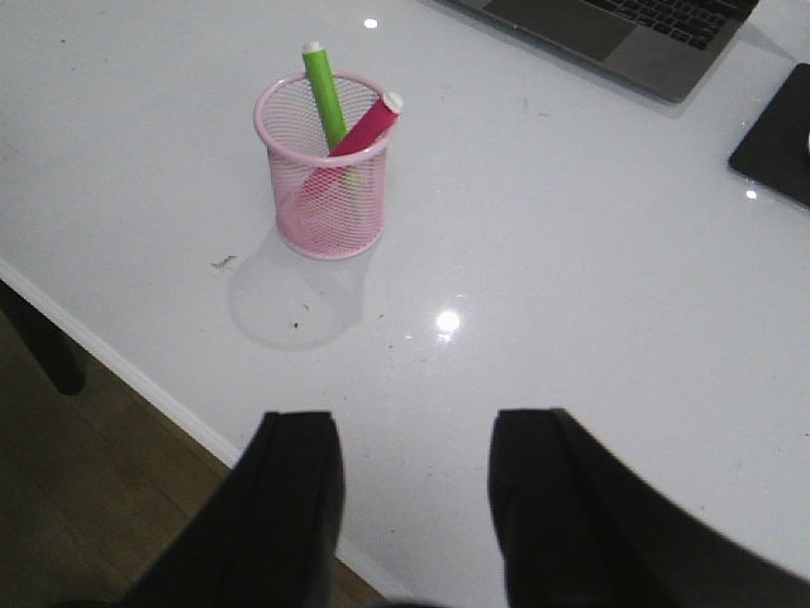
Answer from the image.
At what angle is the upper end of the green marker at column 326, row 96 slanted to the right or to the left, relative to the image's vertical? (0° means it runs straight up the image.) left by 16 degrees
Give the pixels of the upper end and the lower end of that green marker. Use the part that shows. column 310, row 42 and column 340, row 147
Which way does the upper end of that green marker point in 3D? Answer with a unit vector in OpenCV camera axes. (-0.23, -0.86, -0.46)
